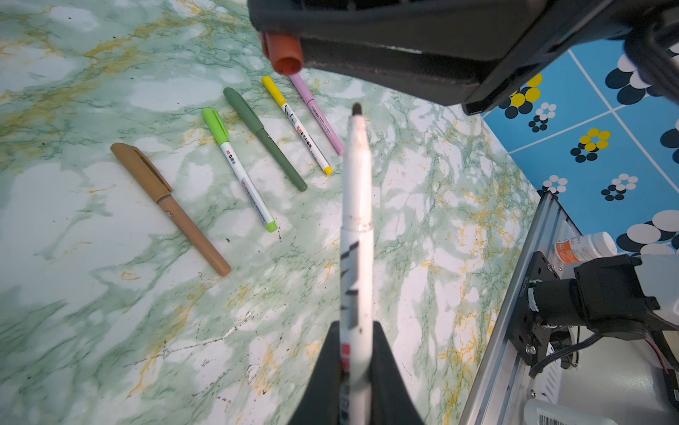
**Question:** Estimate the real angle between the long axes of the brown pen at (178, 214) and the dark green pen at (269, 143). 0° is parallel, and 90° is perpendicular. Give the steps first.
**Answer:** Ends: upper (119, 141); lower (227, 274)
Axis, lower to upper (right, down, forward): (-0.65, -0.76, -0.04)
Other ends: upper (226, 87); lower (305, 190)
Other axis, lower to upper: (-0.63, -0.77, -0.03)
Result: 1°

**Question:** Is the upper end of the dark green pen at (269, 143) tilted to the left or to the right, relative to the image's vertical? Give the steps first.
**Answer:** Ends: upper (226, 87); lower (305, 190)
Result: to the left

